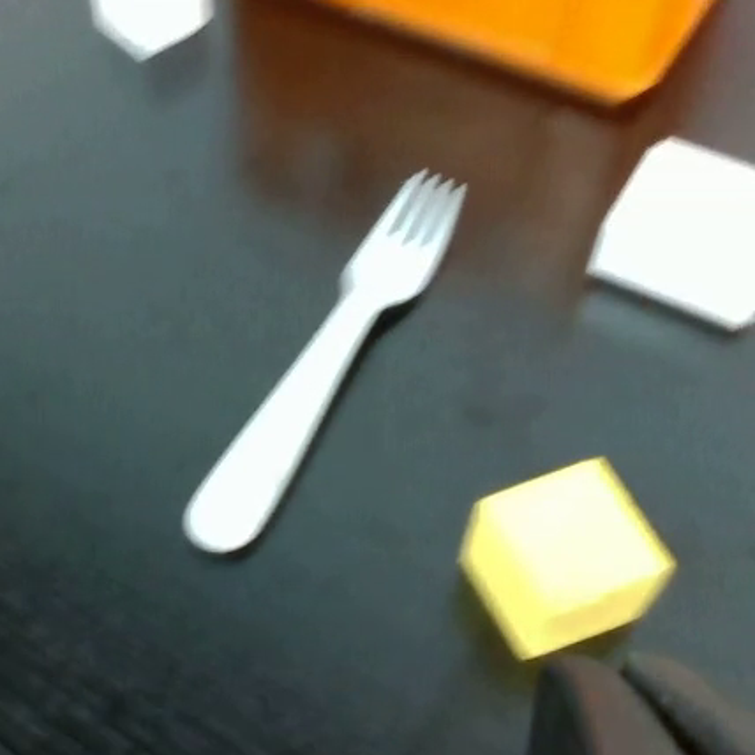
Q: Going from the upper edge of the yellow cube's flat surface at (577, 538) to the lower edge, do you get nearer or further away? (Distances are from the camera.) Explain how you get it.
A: Normal (right, down, forward): x=0.07, y=-0.55, z=-0.83
Result: Nearer.
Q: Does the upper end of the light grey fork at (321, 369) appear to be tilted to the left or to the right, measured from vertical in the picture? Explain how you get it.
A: Ends: upper (450, 178); lower (201, 548)
Result: Right.
